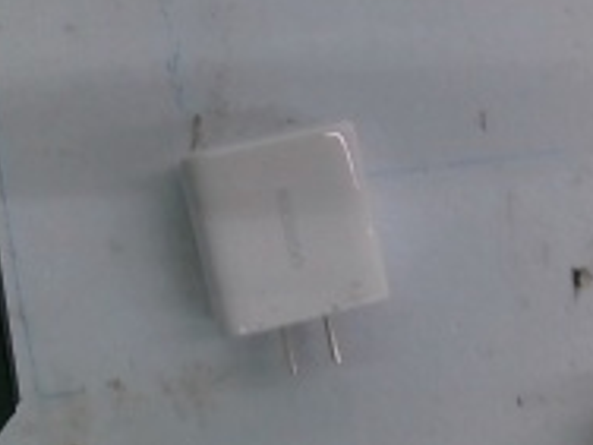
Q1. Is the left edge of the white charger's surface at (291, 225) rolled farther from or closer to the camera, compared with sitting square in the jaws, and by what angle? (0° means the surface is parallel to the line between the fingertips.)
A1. 1° closer to the camera

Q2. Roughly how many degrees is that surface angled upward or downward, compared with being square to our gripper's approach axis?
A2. 18° upward

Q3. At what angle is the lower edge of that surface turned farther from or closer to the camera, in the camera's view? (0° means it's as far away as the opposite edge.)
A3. 4° closer to the camera

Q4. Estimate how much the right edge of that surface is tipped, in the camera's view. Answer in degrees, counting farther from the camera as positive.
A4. 2

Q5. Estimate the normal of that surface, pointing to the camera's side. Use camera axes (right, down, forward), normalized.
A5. (0.05, -0.07, -1.00)

